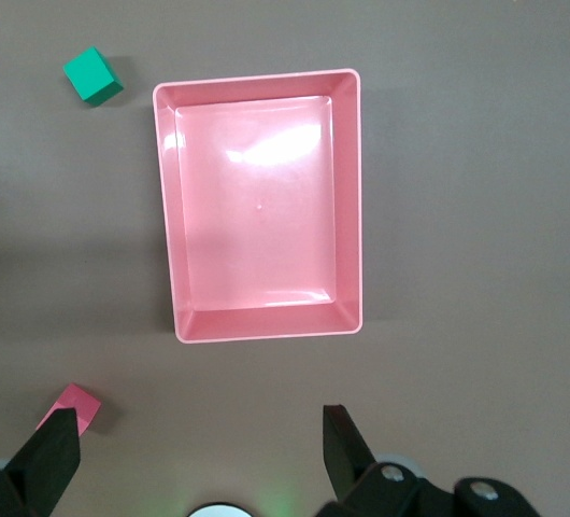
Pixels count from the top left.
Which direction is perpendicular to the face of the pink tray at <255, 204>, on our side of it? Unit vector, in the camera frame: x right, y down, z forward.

(0.09, 0.22, -0.97)

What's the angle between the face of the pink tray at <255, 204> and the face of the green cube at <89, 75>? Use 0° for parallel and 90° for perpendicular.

4 deg

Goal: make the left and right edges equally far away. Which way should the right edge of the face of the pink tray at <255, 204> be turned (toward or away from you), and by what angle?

turn it toward me by 2 deg

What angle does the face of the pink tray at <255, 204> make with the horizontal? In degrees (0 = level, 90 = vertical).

1 deg

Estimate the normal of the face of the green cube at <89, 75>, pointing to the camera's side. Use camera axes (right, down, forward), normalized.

(0.10, 0.29, -0.95)

